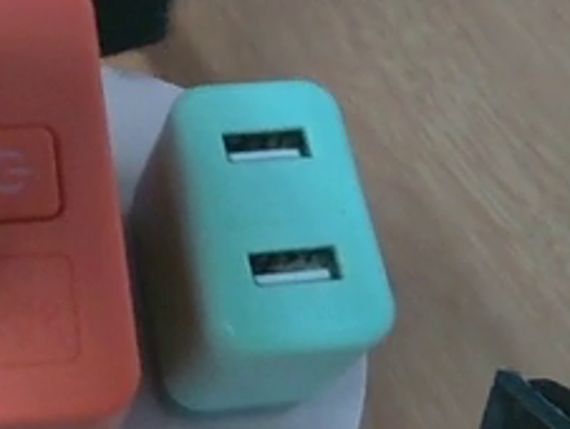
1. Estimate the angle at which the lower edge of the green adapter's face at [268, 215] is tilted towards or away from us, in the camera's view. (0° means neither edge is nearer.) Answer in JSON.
{"direction": "towards", "degrees": 22}
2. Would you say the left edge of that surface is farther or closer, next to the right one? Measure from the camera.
Closer.
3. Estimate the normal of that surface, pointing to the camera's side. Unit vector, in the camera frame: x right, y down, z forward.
x=0.23, y=-0.36, z=-0.90
